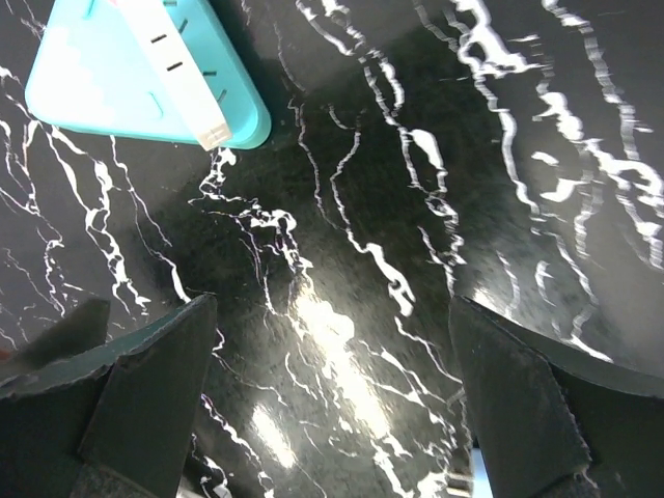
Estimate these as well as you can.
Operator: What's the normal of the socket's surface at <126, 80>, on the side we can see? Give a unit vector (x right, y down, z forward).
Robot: x=-0.07, y=0.17, z=-0.98
